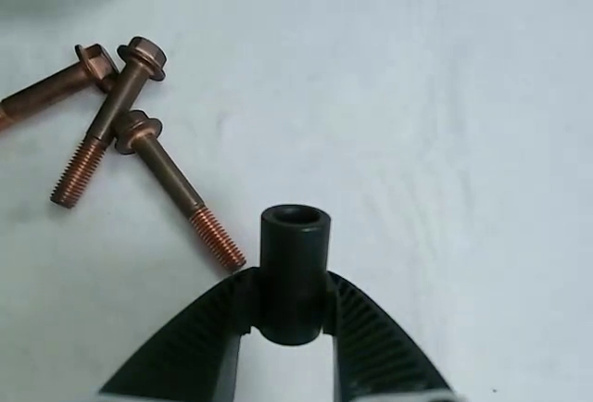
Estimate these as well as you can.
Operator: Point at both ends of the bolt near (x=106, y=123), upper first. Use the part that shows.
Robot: (x=152, y=42) and (x=60, y=205)
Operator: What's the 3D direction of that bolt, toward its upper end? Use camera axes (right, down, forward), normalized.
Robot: [0.43, -0.89, 0.17]
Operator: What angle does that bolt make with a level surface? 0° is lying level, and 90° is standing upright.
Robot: 6°
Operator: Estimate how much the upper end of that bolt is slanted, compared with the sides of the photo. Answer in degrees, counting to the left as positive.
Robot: -30
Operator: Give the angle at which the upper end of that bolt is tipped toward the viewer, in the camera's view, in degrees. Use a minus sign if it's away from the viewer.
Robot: -8
